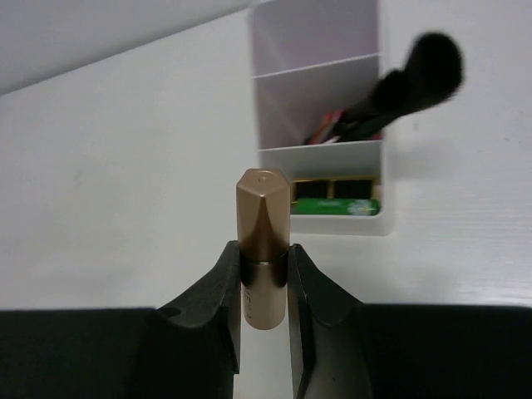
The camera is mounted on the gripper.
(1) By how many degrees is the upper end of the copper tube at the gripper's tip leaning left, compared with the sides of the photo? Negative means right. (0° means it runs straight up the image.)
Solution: 2
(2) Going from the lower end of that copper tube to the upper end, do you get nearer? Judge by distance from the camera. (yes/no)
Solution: Yes.
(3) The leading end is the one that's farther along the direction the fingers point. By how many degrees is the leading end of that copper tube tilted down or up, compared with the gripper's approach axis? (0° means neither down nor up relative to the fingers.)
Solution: 72° up.
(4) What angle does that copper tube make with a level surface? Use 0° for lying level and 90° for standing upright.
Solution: 44°.
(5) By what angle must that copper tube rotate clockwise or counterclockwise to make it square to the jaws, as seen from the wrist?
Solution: Turn it 1° clockwise.
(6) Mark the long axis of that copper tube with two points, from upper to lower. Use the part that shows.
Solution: (261, 168) and (266, 329)
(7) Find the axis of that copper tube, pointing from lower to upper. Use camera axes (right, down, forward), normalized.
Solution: (-0.02, -0.86, -0.51)
